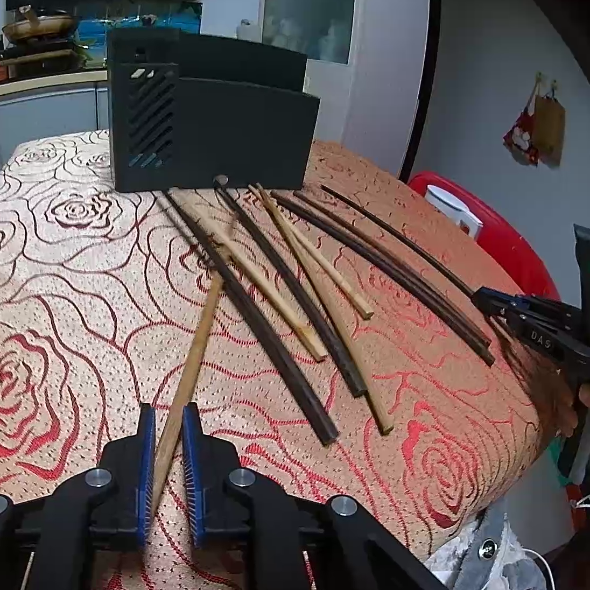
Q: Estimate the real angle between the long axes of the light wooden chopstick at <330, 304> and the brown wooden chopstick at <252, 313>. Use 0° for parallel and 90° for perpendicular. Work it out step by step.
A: Ends: upper <254, 183>; lower <387, 433>
Axis, lower to upper (right, down, forward): x=-0.32, y=-0.66, z=0.68
Other ends: upper <165, 190>; lower <329, 443>
Other axis, lower to upper: x=-0.52, y=-0.64, z=0.57
Result: 13 degrees
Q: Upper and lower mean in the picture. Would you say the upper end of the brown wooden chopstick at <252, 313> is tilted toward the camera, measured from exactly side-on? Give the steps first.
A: Ends: upper <165, 190>; lower <329, 443>
Axis, lower to upper (right, down, forward): x=-0.52, y=-0.64, z=0.57
Result: no
